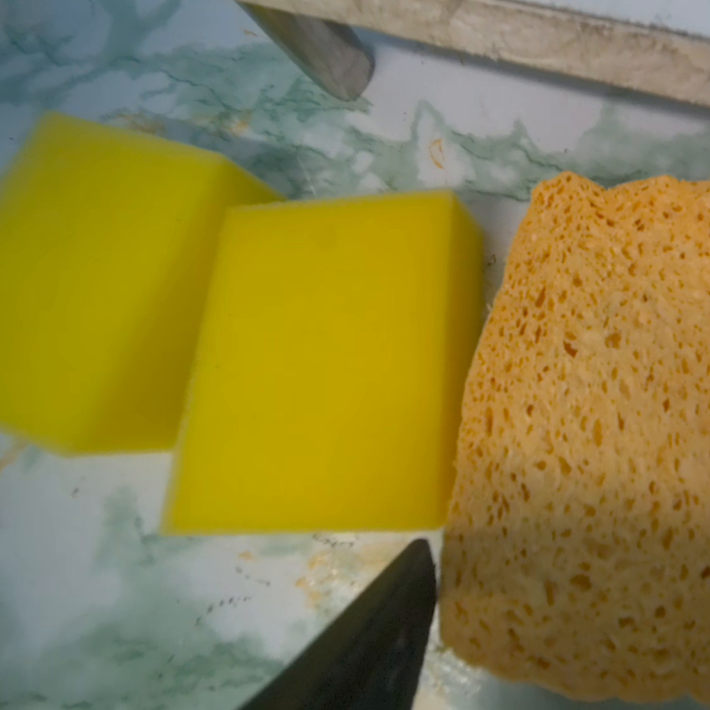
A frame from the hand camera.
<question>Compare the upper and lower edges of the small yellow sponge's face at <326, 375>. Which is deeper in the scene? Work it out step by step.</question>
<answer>Normal (right, down, forward): [-0.55, -0.19, -0.82]
Result: The upper edge.</answer>
